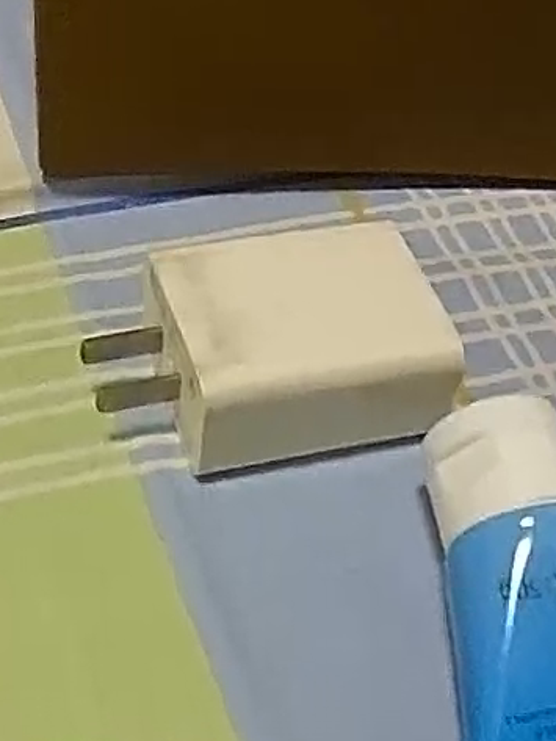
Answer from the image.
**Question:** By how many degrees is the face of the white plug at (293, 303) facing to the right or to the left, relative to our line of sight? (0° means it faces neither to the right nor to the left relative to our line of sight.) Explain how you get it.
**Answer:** Normal (right, down, forward): x=0.13, y=-0.63, z=-0.77
Result: right by 11 deg

